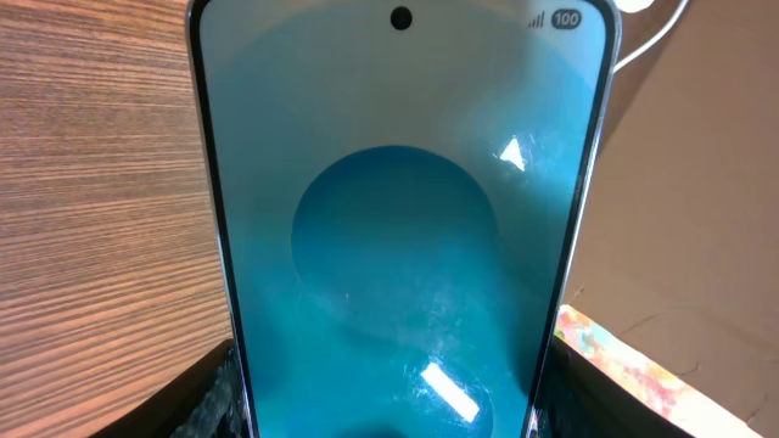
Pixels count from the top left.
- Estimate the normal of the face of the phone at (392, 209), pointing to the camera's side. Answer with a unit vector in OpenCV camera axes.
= [-0.02, 0.35, -0.94]
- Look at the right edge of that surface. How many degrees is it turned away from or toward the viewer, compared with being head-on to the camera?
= Toward the viewer by 1°.
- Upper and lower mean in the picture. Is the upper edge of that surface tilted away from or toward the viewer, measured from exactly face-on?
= Toward the viewer.
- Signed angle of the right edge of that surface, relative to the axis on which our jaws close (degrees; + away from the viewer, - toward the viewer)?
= -1
